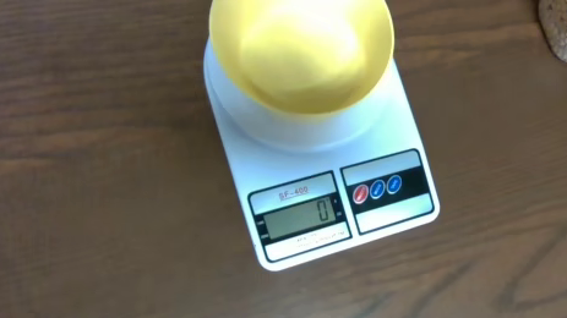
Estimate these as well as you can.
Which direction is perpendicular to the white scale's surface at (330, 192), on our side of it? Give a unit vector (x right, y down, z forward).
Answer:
x=0.02, y=-0.17, z=-0.99
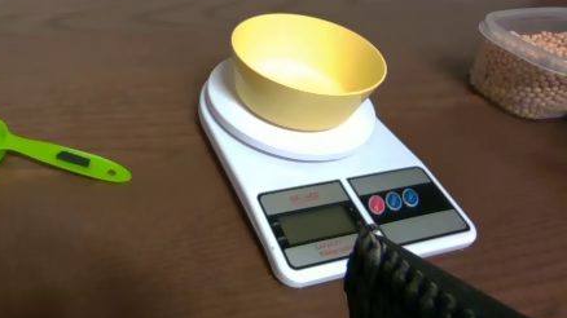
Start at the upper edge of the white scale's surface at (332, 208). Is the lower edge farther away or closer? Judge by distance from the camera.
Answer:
closer
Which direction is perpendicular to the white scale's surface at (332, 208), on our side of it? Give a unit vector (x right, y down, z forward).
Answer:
x=0.31, y=-0.63, z=-0.71
